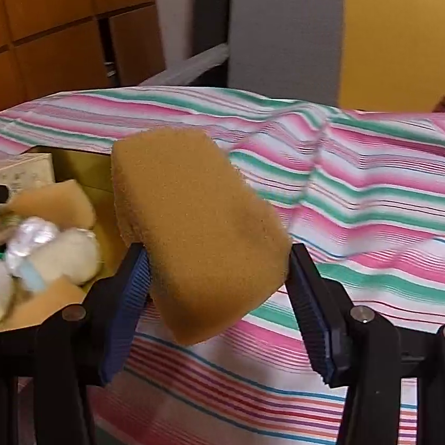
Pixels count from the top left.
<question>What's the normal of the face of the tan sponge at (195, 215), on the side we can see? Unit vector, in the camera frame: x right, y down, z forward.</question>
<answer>[0.20, -0.45, -0.87]</answer>
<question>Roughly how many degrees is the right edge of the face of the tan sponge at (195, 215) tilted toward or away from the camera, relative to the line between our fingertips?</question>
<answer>away from the camera by 10 degrees</answer>
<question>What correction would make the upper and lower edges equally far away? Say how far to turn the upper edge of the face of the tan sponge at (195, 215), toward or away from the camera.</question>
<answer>turn it toward the camera by 28 degrees</answer>
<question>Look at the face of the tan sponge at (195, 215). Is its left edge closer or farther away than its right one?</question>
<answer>closer</answer>
